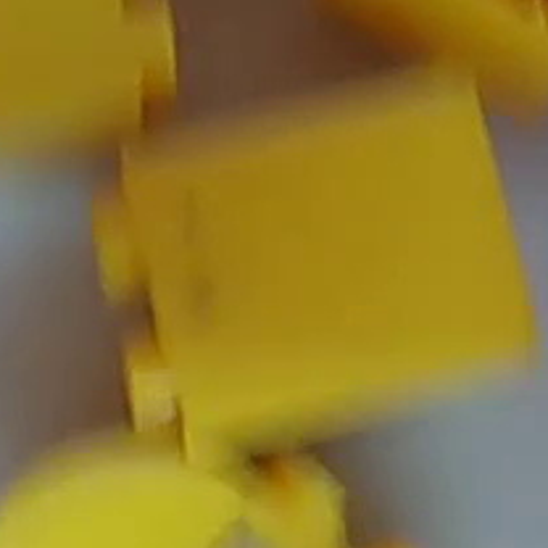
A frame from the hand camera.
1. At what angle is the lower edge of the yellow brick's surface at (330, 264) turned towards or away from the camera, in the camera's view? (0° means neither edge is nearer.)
Towards the camera by 5°.
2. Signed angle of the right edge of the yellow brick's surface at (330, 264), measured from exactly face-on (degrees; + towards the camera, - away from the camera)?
-4
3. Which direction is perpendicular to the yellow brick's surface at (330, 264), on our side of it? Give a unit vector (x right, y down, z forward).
(0.04, -0.08, -1.00)
